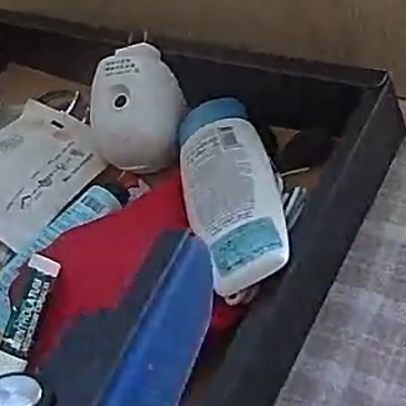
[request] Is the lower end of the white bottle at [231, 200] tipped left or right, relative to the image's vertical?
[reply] Right.
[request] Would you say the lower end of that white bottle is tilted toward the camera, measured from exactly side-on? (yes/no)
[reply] Yes.
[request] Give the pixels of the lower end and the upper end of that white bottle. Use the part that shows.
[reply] [262, 296] and [203, 102]
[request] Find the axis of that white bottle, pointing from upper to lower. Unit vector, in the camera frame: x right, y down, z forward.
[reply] x=0.14, y=0.60, z=-0.78
